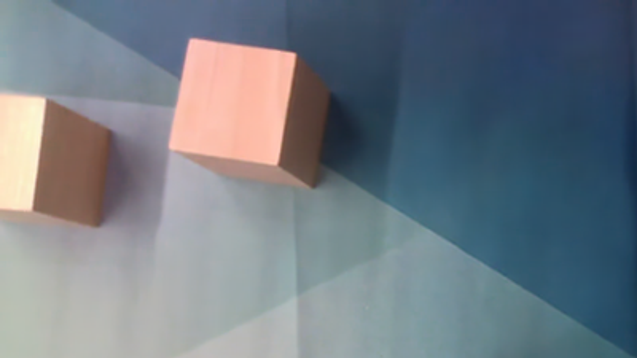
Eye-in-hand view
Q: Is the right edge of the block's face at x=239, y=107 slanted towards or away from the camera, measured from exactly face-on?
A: Towards the camera.
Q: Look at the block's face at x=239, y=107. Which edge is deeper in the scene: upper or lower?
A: The upper edge.
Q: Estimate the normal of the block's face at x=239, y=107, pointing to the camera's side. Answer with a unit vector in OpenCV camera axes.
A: (-0.27, -0.21, -0.94)
